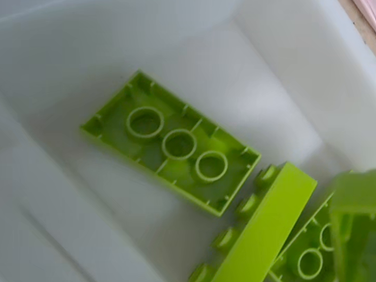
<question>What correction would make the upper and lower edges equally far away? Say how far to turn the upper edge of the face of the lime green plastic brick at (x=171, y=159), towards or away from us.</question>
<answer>turn it towards us by 9 deg</answer>
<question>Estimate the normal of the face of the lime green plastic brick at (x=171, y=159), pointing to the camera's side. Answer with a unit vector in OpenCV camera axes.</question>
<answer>[0.10, -0.20, -0.98]</answer>
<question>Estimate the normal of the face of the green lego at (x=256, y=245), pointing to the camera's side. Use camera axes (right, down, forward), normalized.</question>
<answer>[0.12, -0.21, -0.97]</answer>
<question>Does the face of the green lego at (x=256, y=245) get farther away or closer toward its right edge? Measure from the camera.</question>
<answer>farther away</answer>
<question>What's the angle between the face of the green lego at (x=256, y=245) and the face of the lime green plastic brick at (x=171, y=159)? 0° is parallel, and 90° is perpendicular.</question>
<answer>1 deg</answer>
